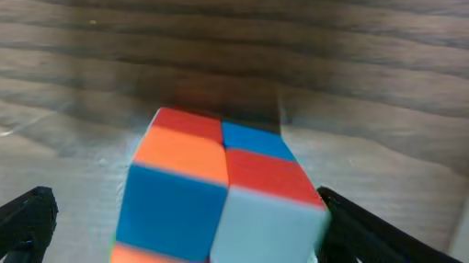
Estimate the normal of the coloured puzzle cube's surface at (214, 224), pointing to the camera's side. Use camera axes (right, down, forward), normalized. (0.10, 0.32, -0.94)
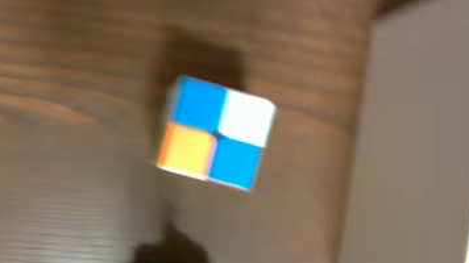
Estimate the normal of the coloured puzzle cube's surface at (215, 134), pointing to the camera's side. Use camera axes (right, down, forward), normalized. (0.26, -0.01, -0.97)
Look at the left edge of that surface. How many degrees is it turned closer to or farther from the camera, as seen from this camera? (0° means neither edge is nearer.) closer by 13 degrees
